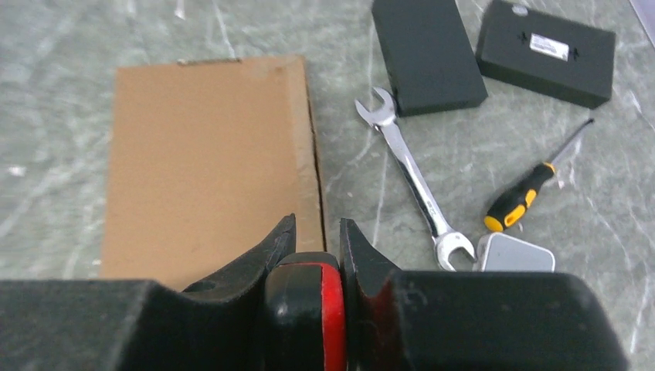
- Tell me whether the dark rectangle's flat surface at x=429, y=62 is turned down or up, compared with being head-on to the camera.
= up
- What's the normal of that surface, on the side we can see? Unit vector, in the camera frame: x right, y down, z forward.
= (0.03, -0.27, -0.96)
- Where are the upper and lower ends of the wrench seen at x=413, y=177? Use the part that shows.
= x=369, y=90 and x=460, y=268
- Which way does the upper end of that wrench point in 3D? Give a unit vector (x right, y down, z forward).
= (-0.39, -0.89, 0.24)
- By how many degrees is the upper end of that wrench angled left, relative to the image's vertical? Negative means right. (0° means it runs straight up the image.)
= 27
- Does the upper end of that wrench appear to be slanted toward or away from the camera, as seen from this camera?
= away
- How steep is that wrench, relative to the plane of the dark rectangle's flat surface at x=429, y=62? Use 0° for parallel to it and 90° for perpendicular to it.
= 0 degrees
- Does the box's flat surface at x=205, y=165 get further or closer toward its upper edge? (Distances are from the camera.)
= further
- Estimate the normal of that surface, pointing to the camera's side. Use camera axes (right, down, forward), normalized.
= (0.03, -0.27, -0.96)
